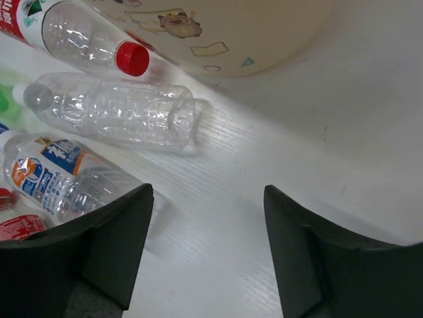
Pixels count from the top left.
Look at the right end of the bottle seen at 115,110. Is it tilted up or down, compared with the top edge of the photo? down
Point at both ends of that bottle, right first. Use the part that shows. 196,123 and 13,94
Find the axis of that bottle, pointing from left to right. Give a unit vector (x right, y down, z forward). (0.99, 0.16, -0.03)
